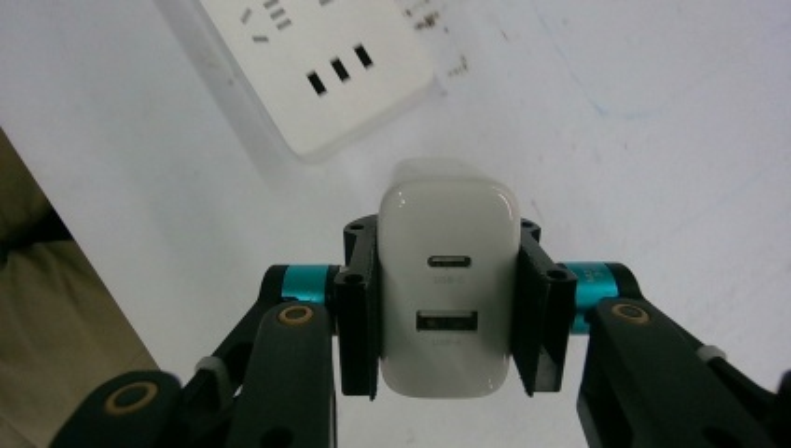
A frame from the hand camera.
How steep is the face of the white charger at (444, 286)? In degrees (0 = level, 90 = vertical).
13°
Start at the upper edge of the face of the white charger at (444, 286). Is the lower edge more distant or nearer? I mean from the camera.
more distant
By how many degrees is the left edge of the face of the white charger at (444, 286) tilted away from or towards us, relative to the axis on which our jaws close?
away by 2°
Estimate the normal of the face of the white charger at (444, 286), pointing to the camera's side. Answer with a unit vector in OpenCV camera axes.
[-0.02, 0.22, -0.98]
